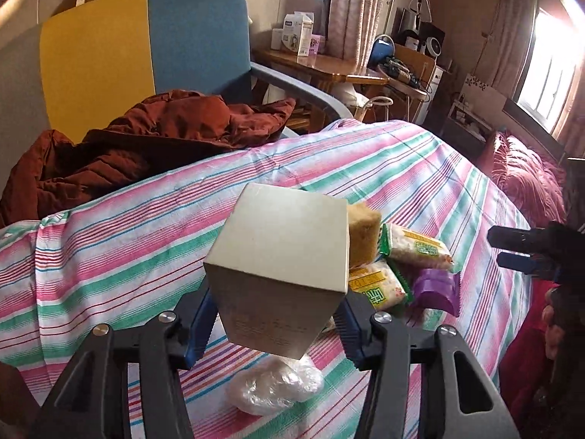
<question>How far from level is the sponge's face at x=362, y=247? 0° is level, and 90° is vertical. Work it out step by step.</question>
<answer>Normal (right, down, forward): (0.36, 0.38, -0.85)
Up: (0.18, -0.66, -0.73)
Result: 64 degrees</answer>
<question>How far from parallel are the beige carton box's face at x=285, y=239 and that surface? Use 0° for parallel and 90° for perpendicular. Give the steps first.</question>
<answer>Normal (right, down, forward): (0.11, -0.69, -0.72)
Other normal: (0.36, 0.38, -0.85)
Result: 67 degrees</answer>
